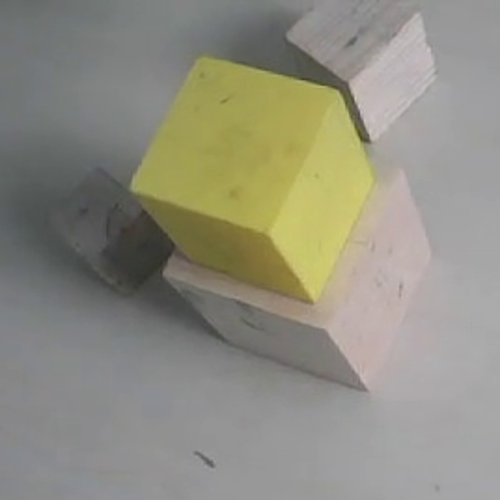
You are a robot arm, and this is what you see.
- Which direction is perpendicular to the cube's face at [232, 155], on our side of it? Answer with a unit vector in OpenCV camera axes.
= x=-0.34, y=-0.43, z=-0.84
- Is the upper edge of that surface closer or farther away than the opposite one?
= farther away
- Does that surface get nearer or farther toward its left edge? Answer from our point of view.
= farther
